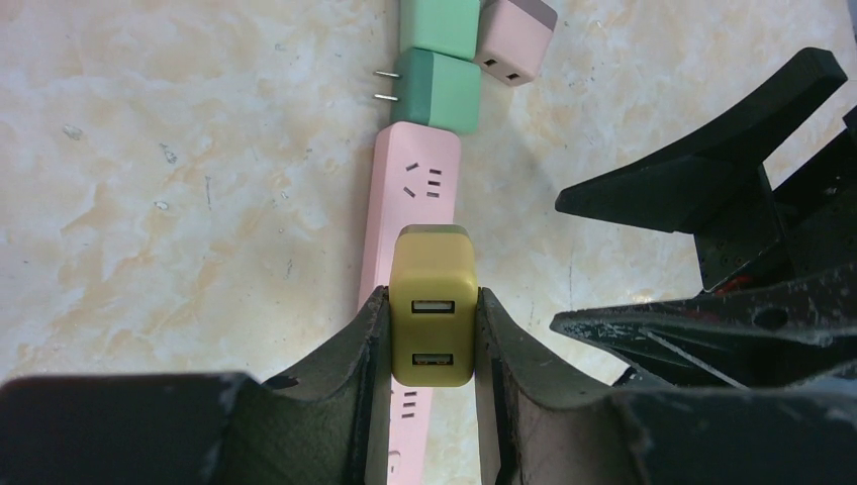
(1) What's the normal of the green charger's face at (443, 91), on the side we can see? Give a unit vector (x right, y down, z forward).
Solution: (0.44, 0.09, -0.89)
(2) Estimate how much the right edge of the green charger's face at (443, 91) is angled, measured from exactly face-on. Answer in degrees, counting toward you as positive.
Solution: -29
